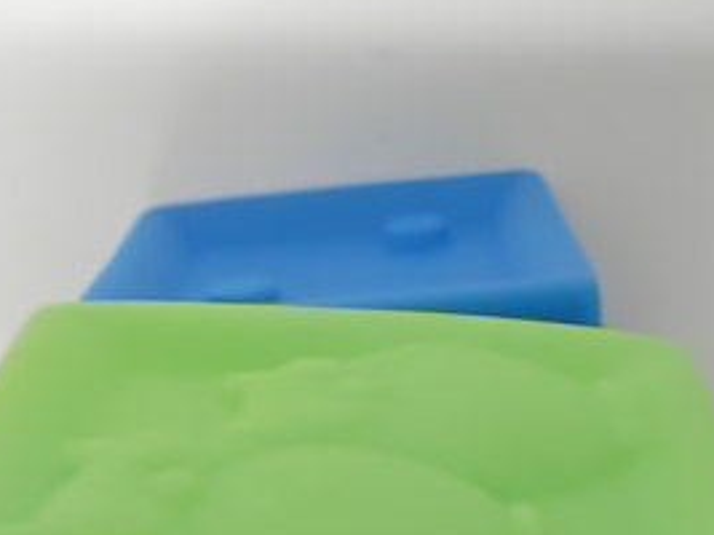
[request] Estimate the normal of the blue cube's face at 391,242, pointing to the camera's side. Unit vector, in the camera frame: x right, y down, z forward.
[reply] (-0.10, -0.95, -0.31)
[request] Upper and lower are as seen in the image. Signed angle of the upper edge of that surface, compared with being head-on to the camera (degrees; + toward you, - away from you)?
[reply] -73
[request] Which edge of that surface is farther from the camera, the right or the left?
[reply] Left
